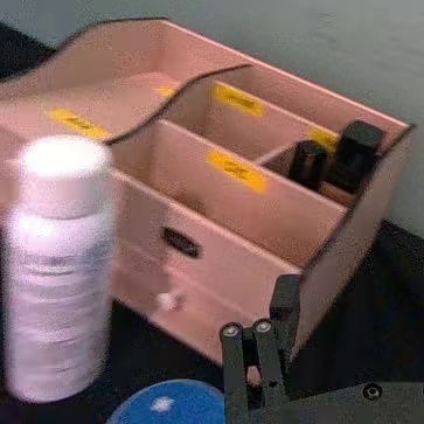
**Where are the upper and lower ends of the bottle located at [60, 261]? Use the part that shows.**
[68, 136] and [51, 401]

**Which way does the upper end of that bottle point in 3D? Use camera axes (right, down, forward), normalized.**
[0.14, -0.83, -0.55]

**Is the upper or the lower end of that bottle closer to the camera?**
upper

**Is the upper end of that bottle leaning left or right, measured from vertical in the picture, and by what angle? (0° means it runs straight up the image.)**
right by 4°

